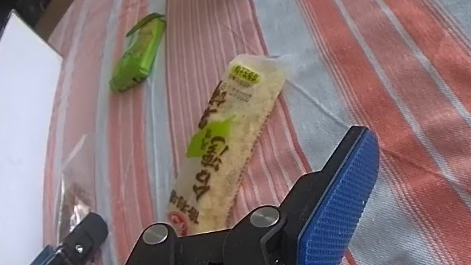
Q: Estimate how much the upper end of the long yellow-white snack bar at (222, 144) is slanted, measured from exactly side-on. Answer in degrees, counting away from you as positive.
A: 6
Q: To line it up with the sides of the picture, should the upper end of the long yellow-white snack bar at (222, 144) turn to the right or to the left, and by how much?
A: turn it 22 deg to the left
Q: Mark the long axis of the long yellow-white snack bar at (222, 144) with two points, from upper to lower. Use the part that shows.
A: (265, 52) and (188, 238)
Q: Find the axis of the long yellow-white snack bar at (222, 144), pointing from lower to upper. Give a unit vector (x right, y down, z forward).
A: (0.43, -0.89, 0.14)
